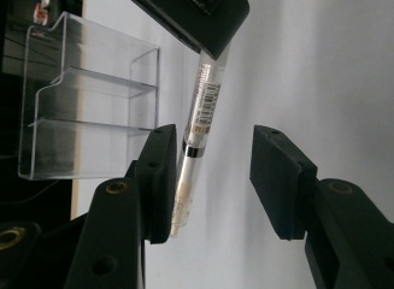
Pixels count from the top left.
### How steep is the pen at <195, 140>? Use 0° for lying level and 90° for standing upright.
9 degrees

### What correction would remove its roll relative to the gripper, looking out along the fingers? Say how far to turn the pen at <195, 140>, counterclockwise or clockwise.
turn it 12 degrees CCW

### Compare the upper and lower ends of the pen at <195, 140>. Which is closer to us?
upper

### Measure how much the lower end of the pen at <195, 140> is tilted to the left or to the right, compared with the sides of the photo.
12 degrees left

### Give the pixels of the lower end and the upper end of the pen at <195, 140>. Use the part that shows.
<174, 236> and <216, 43>

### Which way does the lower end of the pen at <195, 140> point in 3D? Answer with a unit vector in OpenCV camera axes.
(-0.20, 0.91, 0.36)

